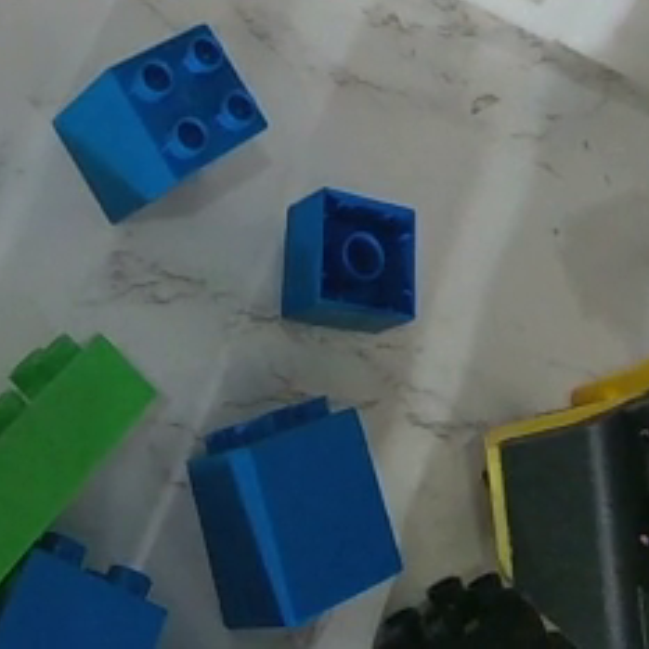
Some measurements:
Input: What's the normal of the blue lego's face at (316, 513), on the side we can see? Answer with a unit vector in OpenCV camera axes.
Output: [0.52, -0.19, -0.83]
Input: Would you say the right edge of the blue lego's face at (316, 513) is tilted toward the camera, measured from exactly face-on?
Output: nope
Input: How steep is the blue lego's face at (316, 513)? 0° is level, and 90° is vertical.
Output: 1 deg
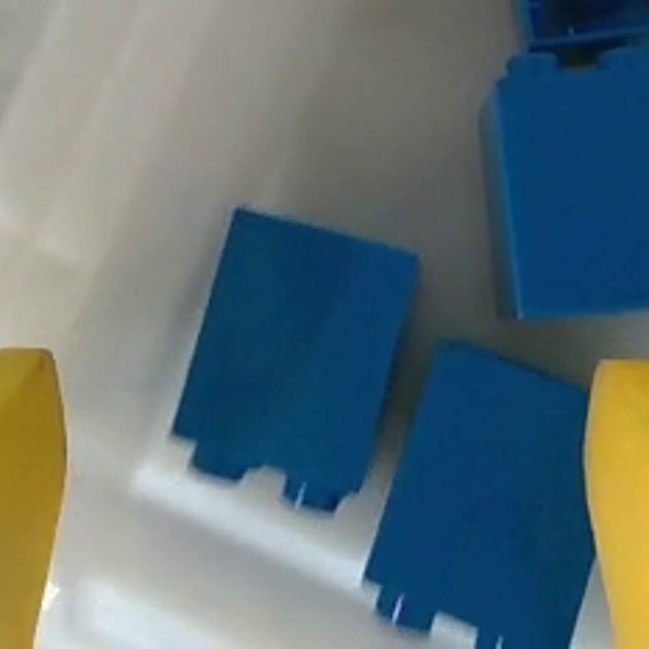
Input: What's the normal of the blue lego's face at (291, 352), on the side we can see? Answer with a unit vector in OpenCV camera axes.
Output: [-0.11, 0.00, -0.99]
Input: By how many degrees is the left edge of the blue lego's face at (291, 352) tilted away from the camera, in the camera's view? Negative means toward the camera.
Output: 8
